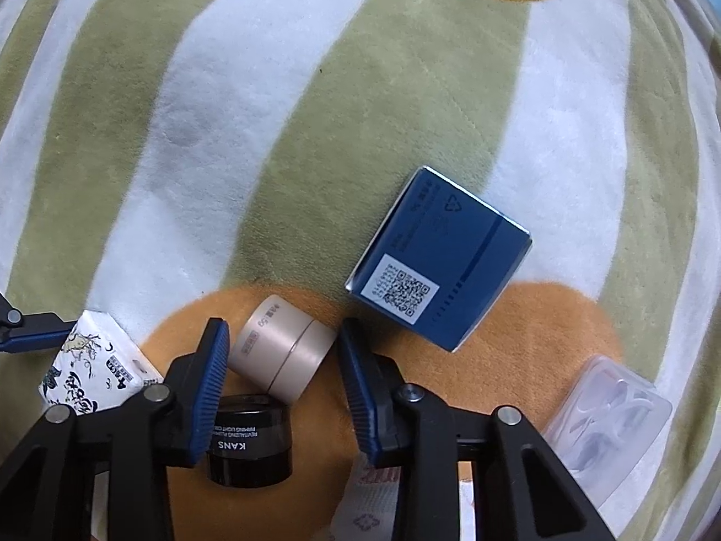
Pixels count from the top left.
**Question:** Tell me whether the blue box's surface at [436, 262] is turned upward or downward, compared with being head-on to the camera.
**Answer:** down

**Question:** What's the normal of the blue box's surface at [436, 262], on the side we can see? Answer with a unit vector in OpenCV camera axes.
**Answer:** (-0.11, 0.25, -0.96)

